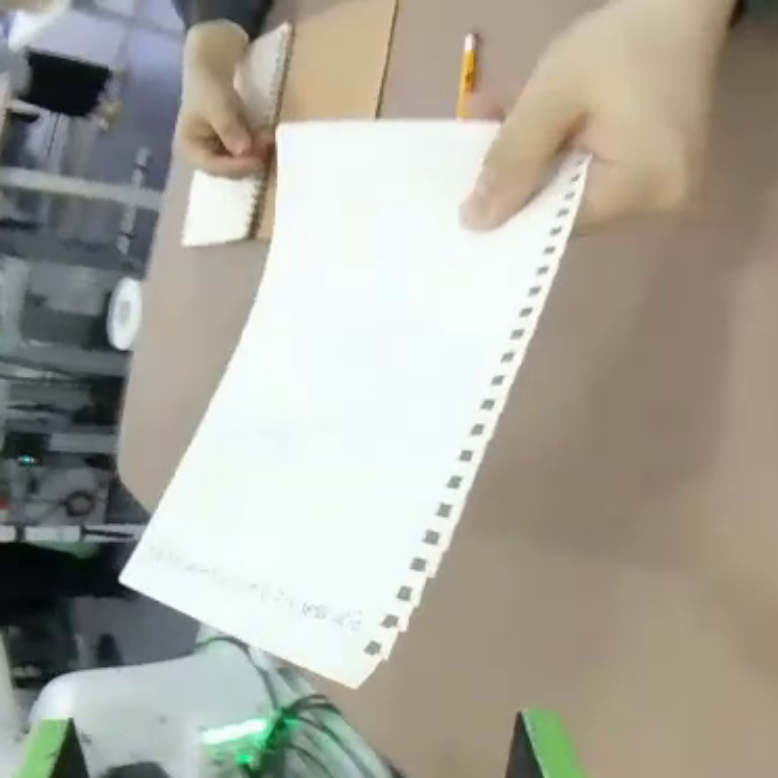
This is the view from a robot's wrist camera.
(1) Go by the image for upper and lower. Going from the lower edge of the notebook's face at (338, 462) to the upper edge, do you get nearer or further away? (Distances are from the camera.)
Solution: further away
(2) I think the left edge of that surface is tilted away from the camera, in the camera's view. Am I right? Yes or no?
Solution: yes
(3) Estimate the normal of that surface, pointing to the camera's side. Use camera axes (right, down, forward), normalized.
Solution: [-0.46, -0.54, -0.71]
